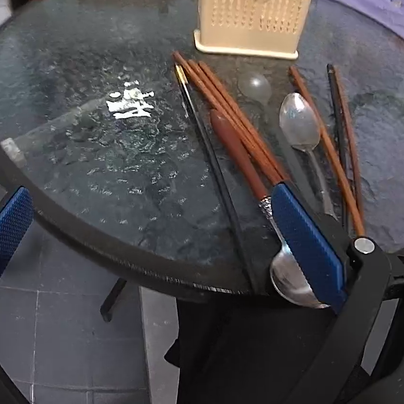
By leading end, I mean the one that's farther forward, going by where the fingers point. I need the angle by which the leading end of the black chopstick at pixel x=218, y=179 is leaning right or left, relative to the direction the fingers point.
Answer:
8 deg left
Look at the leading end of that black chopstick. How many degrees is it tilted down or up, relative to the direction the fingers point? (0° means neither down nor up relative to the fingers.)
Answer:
20 deg up
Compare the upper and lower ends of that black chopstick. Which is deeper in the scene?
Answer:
Upper
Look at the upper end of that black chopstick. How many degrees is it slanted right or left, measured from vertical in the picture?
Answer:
20 deg left
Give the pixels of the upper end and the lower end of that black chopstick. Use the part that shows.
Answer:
x=175, y=64 and x=257, y=294
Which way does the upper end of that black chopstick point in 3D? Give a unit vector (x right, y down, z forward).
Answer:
x=-0.24, y=-0.81, z=0.53
